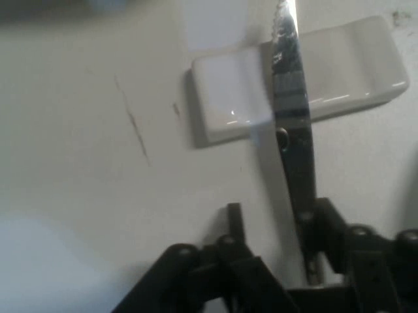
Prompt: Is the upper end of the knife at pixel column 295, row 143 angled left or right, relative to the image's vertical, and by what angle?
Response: 7 degrees left

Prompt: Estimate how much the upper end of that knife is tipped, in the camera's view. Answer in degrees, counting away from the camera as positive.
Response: 6

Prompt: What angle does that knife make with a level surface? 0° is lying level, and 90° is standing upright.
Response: 3 degrees

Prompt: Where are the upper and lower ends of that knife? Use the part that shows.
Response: column 279, row 0 and column 312, row 284

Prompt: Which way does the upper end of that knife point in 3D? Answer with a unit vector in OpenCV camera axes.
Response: [-0.10, -0.99, 0.08]

